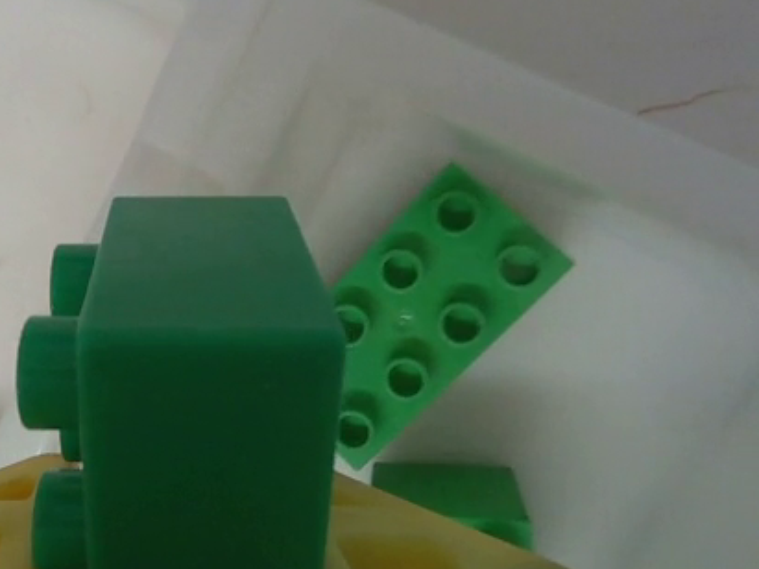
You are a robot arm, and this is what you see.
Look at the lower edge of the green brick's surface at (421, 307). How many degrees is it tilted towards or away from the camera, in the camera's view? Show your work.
Normal (right, down, forward): [-0.06, 0.03, -1.00]
Result: Away by 4 degrees.
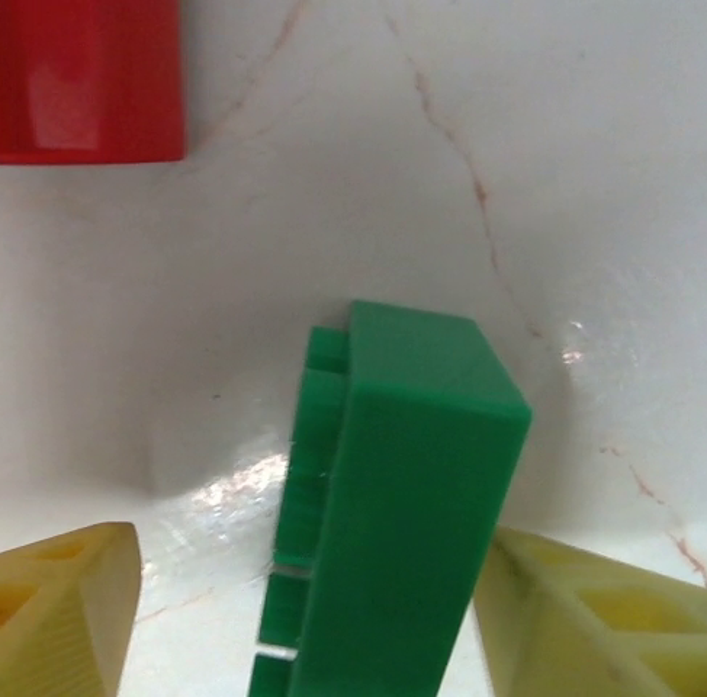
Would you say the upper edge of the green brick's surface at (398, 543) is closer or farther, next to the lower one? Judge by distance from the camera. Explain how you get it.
Normal (right, down, forward): [0.01, 0.37, -0.93]
Result: Closer.
